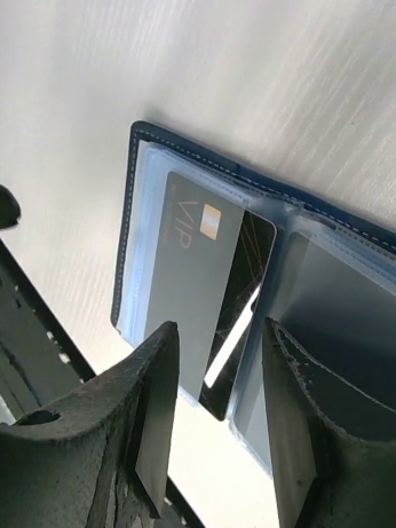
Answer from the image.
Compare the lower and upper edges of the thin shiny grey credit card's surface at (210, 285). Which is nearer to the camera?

The upper edge.

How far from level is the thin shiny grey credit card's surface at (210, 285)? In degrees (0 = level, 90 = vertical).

3 degrees.

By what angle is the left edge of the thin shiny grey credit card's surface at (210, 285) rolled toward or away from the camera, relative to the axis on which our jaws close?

43 degrees away from the camera.

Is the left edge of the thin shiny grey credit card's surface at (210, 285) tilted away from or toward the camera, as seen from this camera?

Away from the camera.

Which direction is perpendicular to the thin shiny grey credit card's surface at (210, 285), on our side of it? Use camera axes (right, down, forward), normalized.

(-0.73, 0.22, -0.65)

